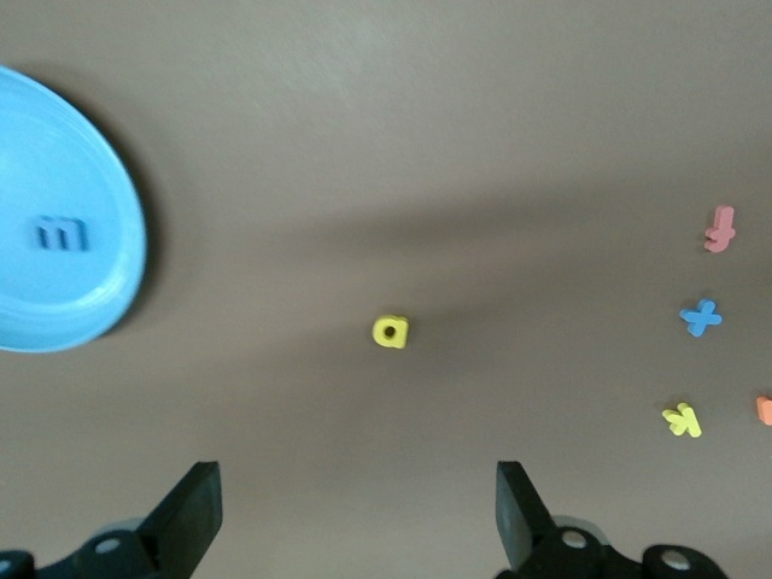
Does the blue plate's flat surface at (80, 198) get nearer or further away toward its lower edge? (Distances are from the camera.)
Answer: further away
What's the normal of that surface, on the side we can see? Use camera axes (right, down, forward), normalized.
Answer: [-0.04, 0.30, -0.95]
